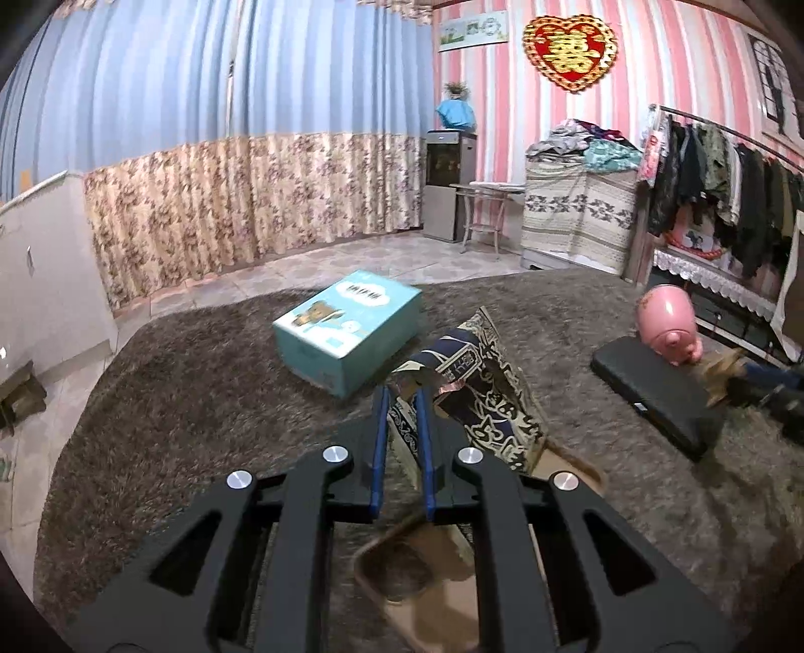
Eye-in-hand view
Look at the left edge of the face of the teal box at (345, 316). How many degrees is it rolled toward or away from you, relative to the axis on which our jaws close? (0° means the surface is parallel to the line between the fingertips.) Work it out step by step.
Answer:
Normal (right, down, forward): (0.06, -0.79, -0.61)
Line between the fingertips: (1.00, 0.01, 0.02)
Result: Toward by 3 degrees
